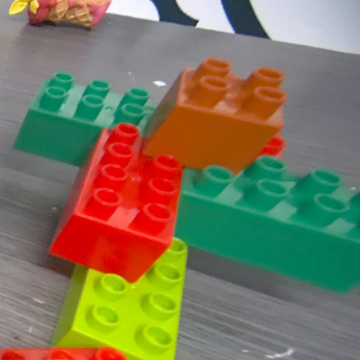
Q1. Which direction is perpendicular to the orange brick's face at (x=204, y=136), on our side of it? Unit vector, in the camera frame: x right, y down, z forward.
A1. (0.17, 0.44, -0.88)

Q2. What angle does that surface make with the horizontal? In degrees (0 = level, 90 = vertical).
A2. 83°

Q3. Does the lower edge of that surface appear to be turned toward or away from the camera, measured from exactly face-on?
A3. away from the camera

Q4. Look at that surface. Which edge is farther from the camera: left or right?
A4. the right edge

